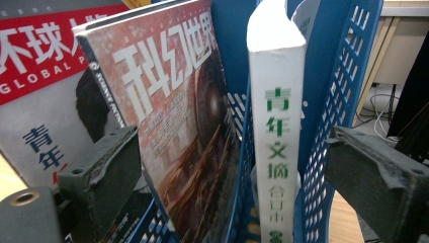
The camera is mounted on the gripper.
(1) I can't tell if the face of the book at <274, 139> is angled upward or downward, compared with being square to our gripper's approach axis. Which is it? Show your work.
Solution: Normal (right, down, forward): [-0.15, 0.54, -0.83]
Fingers: [-0.01, -0.31, 0.95]
Result: down
